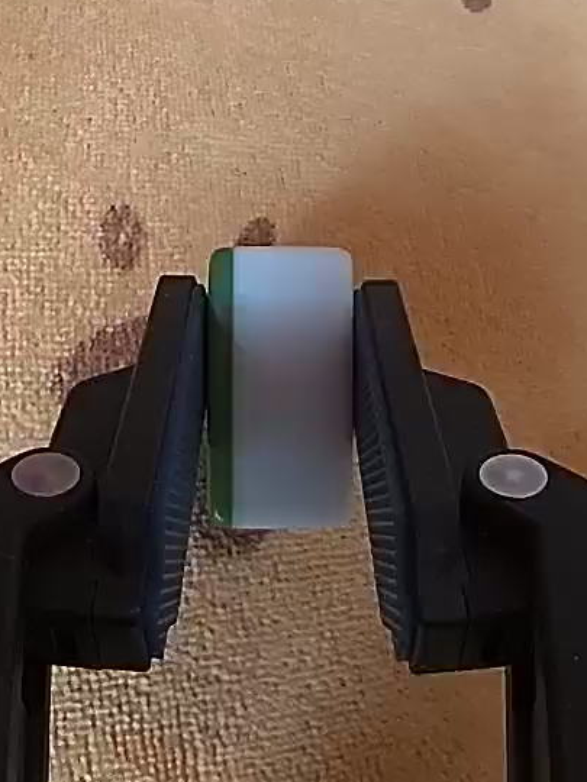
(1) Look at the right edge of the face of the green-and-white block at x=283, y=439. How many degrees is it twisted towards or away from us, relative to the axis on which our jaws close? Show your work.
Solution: Normal (right, down, forward): [0.07, 0.35, -0.93]
Line between the fingertips: [1.00, 0.00, 0.04]
Result: 2 deg away from us
